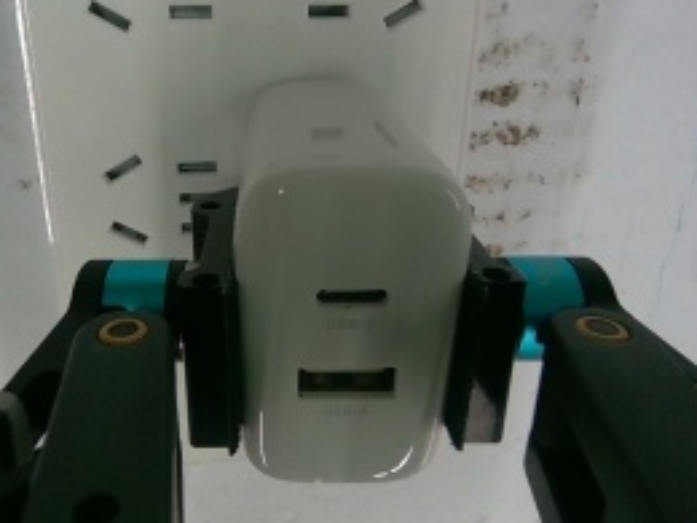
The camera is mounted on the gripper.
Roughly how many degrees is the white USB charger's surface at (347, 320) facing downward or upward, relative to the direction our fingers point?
down by 5°
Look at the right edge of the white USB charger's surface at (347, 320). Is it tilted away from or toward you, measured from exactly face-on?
away
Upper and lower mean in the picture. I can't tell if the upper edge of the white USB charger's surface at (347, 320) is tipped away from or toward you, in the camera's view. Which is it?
toward
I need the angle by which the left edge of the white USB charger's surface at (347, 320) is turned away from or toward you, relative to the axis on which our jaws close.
toward by 3°
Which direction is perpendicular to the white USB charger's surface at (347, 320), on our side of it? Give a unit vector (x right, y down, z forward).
x=0.18, y=0.47, z=-0.87
